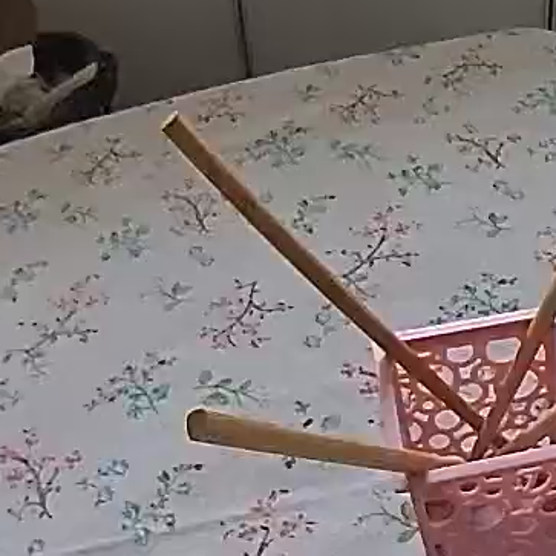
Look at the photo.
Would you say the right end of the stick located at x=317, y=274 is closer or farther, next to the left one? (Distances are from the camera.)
Farther
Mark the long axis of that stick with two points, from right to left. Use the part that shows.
x=478, y=422 and x=166, y=118
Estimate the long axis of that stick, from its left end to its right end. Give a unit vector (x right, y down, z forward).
(0.69, 0.62, 0.37)
